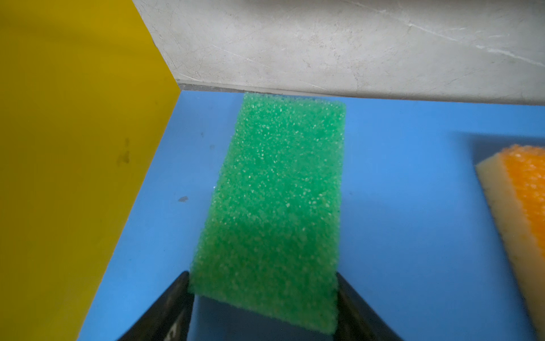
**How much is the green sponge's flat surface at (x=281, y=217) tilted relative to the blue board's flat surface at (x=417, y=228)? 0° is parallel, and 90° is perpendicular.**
2 degrees

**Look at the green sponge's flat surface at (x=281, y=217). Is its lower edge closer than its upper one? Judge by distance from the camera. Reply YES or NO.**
YES

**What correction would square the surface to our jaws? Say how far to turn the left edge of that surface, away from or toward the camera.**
turn it toward the camera by 4 degrees

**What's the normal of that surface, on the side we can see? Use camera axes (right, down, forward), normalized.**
(-0.01, -0.45, -0.89)

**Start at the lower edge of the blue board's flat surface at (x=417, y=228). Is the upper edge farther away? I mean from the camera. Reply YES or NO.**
YES

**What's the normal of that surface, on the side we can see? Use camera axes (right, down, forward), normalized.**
(-0.04, -0.44, -0.90)

